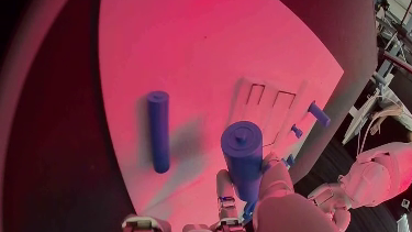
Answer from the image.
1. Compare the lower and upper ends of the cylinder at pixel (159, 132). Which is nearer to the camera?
The upper end.
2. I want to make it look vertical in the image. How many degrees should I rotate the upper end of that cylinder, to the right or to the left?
Turn it to the right by 3 degrees.
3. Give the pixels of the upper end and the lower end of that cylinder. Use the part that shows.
(158, 91) and (162, 173)
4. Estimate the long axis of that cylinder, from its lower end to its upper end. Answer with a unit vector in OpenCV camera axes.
x=0.15, y=-0.87, z=-0.46
